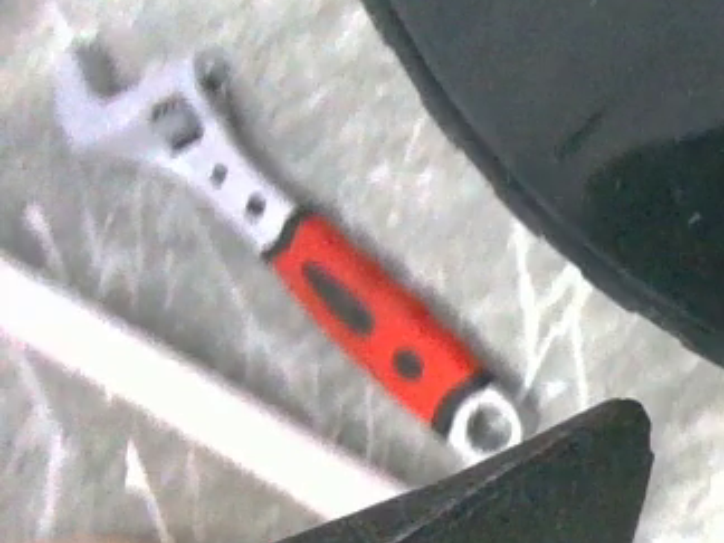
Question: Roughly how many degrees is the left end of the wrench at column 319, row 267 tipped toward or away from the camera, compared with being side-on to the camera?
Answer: Away by 32°.

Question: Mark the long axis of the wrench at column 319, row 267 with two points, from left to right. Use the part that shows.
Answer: column 85, row 41 and column 507, row 451

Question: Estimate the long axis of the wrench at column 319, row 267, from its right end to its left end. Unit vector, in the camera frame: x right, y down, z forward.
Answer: (-0.58, -0.66, 0.48)

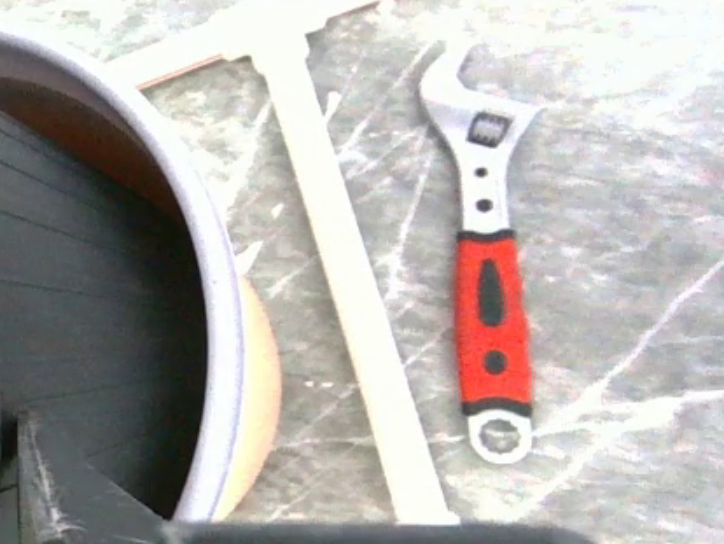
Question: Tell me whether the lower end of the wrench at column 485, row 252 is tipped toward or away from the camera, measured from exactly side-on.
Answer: Toward.

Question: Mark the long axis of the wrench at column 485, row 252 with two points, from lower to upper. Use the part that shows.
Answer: column 501, row 462 and column 468, row 39

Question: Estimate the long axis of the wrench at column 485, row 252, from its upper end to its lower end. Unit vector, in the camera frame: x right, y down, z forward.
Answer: (0.05, 0.96, -0.27)

